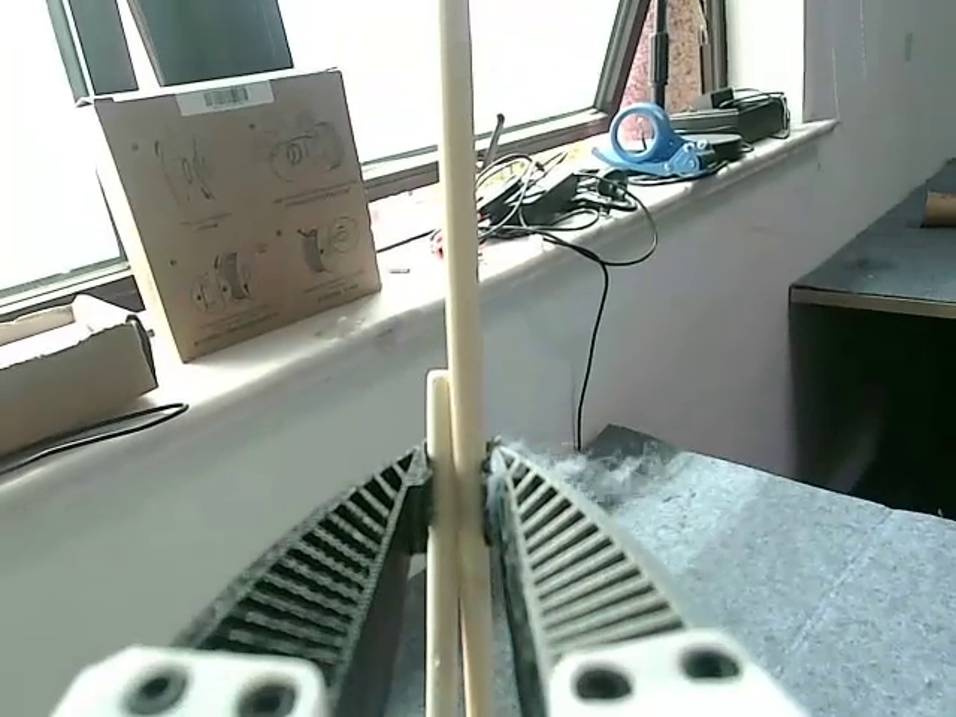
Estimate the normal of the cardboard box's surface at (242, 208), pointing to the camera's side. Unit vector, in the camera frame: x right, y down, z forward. (0.64, 0.22, -0.74)
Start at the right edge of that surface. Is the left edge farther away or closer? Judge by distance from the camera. closer
